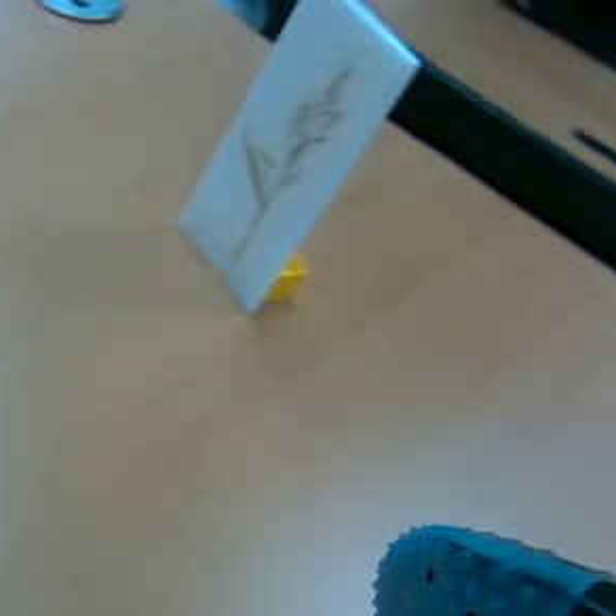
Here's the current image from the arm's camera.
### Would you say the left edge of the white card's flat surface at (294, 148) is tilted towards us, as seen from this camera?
Nope

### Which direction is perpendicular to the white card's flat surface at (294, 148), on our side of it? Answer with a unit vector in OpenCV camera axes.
[-0.66, 0.07, -0.75]

